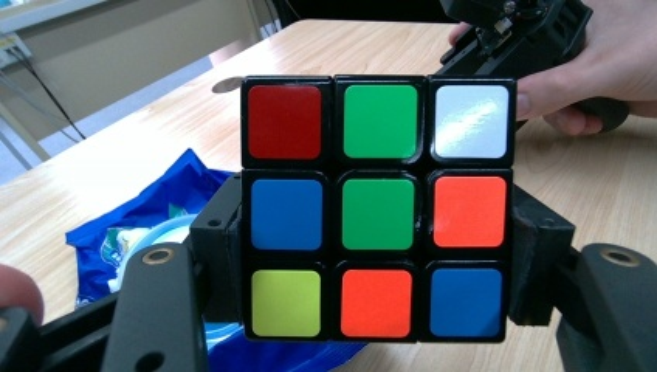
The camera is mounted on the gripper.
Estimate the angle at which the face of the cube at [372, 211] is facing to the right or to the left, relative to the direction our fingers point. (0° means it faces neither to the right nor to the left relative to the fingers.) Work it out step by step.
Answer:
Normal (right, down, forward): x=-0.04, y=0.04, z=-1.00
Fingers: x=0.00, y=-0.32, z=0.95
Result: 2° to the left
